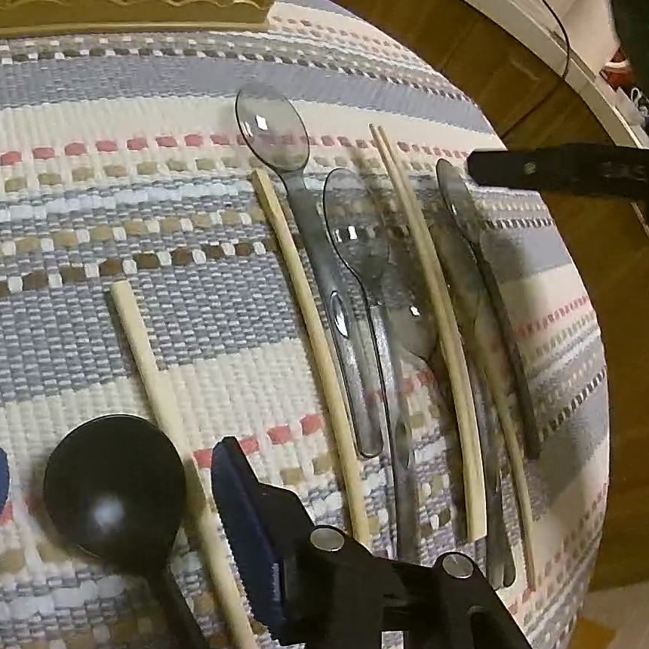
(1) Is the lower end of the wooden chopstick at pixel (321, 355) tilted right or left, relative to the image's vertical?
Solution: right
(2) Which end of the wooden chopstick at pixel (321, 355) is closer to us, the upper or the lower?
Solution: lower
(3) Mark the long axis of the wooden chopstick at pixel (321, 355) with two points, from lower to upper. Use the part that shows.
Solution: (364, 549) and (255, 167)
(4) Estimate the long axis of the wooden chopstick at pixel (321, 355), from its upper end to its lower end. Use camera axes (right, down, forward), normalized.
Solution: (0.30, 0.92, -0.26)
